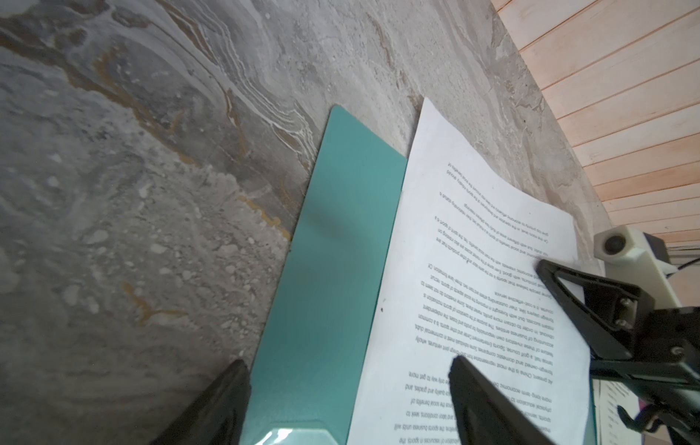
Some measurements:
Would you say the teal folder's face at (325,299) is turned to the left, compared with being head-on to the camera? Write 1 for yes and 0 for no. 0
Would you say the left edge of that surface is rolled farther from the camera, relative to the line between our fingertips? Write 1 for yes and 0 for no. 0
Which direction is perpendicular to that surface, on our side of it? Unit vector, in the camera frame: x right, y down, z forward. [0.57, -0.14, -0.81]
